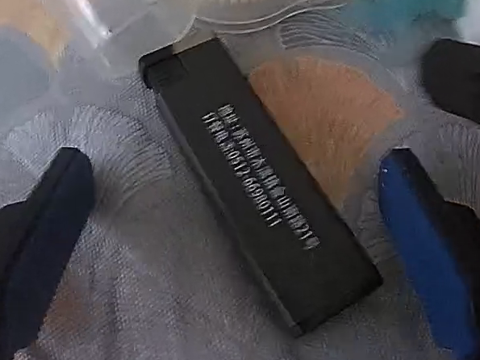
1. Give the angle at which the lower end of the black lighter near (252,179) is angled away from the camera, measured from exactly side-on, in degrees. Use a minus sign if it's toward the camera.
-18
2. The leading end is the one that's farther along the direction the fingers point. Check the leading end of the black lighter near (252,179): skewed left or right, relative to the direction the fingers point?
left
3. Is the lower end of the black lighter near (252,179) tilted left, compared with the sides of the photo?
no
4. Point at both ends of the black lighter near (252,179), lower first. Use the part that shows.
(335,314) and (171,40)
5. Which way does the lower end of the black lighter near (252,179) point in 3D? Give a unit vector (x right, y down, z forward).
(0.48, 0.83, -0.29)
